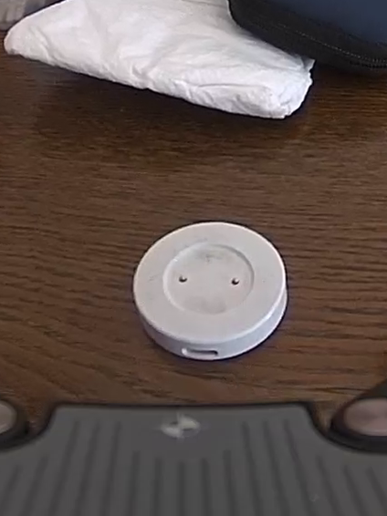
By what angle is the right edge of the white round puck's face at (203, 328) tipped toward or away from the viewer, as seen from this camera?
Toward by 7 degrees.
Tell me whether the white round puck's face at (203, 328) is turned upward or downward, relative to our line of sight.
Up.
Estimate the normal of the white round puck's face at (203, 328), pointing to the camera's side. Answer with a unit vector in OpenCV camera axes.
[-0.12, -0.59, -0.80]
